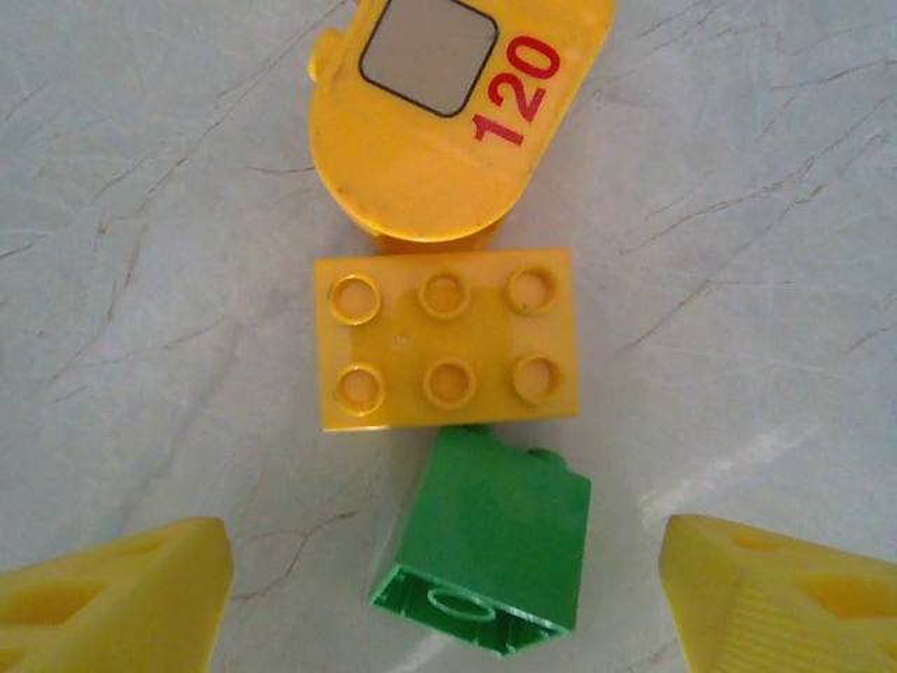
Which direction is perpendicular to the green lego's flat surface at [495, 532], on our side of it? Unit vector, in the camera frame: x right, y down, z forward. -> [0.21, -0.47, -0.85]
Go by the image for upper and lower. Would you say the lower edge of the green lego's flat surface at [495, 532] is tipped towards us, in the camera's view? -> yes
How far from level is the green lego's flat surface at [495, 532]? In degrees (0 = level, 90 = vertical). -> 30°
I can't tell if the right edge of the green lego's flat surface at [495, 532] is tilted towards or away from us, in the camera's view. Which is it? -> away
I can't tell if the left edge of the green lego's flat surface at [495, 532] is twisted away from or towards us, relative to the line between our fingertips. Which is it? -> towards
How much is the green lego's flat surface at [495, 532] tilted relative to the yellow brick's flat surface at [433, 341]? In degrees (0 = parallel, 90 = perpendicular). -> 29°
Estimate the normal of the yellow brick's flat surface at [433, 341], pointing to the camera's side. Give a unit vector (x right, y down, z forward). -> [0.05, -0.03, -1.00]
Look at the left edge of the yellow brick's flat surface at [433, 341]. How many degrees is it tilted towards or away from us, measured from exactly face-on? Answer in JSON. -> {"direction": "towards", "degrees": 1}
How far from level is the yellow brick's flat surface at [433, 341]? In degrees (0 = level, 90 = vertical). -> 1°
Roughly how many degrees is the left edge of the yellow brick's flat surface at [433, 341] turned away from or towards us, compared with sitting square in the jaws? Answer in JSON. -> {"direction": "towards", "degrees": 2}
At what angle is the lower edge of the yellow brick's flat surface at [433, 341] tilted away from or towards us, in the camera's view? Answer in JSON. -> {"direction": "towards", "degrees": 1}
